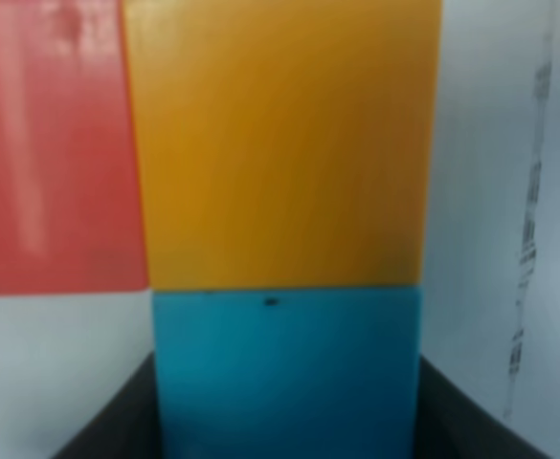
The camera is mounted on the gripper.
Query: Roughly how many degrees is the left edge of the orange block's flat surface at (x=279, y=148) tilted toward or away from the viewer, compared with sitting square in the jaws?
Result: 1 degree away.
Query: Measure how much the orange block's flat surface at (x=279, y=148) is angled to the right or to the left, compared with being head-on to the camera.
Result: 4 degrees right.
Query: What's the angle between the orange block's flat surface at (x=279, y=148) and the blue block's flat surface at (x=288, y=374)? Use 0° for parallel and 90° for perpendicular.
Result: 2 degrees.
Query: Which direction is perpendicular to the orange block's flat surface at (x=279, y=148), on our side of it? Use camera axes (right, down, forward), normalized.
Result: [0.06, 0.27, -0.96]
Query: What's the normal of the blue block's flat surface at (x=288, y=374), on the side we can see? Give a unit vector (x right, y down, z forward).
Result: [0.05, 0.29, -0.96]
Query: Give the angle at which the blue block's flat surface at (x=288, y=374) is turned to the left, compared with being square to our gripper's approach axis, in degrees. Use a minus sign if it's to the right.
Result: 2
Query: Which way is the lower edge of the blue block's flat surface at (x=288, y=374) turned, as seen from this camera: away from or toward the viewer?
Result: Away.
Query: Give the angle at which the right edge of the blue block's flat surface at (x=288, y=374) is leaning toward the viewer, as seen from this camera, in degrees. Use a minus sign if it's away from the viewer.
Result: -4
